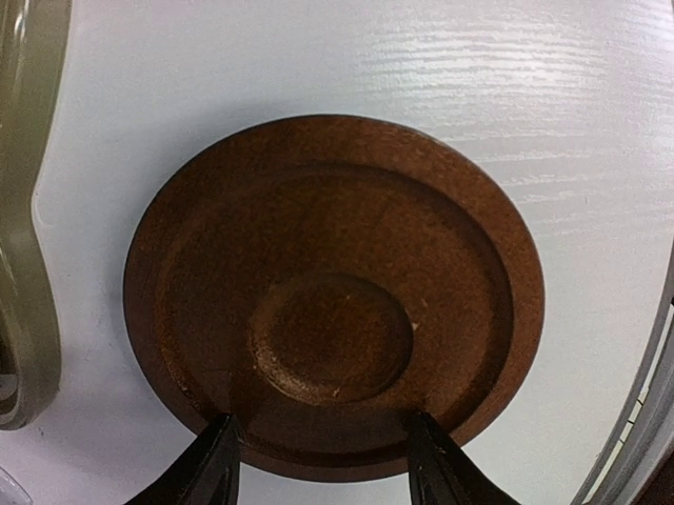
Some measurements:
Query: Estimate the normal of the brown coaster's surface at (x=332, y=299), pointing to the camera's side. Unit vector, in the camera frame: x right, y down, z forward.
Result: [-0.03, 0.33, -0.95]
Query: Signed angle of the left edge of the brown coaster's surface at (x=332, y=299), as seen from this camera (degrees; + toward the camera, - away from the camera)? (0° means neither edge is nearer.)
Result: -3
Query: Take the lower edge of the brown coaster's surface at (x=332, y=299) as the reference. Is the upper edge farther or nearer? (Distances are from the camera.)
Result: nearer
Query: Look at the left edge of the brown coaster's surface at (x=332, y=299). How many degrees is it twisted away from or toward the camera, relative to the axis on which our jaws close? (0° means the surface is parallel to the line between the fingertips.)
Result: 3° away from the camera
